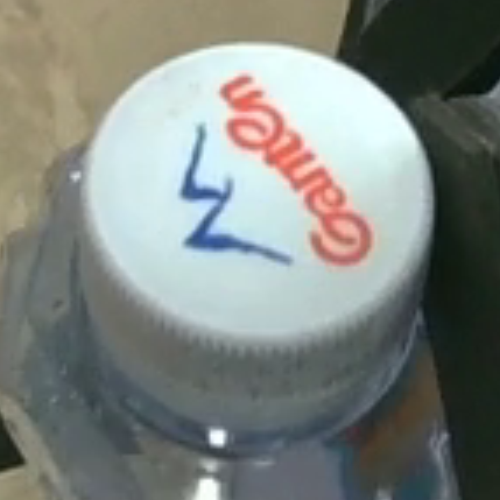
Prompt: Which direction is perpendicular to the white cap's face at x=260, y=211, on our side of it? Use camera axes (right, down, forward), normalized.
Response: (0.10, -0.37, -0.93)

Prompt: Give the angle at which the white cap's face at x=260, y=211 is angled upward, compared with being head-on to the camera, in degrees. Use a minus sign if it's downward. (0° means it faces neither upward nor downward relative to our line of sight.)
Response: 23

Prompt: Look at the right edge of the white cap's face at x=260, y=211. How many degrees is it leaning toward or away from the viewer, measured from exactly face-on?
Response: away by 7 degrees

